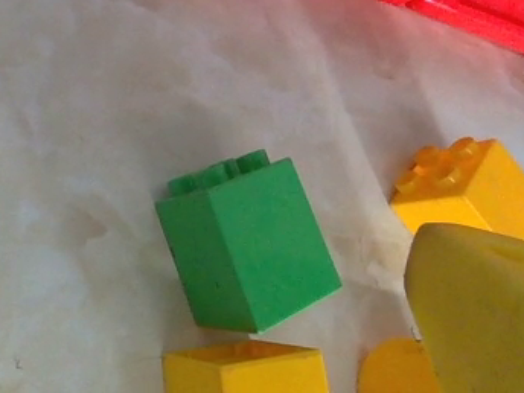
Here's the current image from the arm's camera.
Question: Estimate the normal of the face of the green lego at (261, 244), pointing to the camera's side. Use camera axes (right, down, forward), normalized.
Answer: x=0.57, y=-0.15, z=-0.81

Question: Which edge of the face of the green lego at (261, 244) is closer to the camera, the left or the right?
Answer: Left

